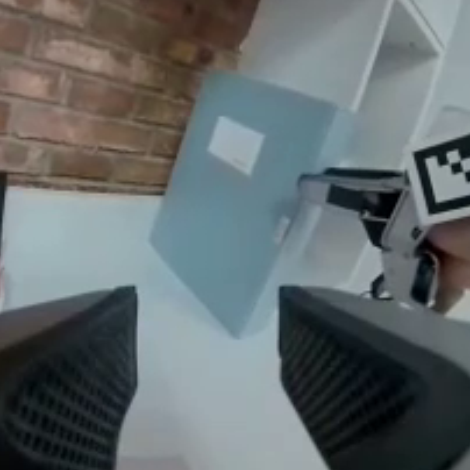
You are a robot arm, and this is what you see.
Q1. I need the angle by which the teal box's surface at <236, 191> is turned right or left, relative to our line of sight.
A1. 43 deg left

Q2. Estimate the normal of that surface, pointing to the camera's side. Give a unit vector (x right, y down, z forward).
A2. (-0.68, 0.07, -0.73)

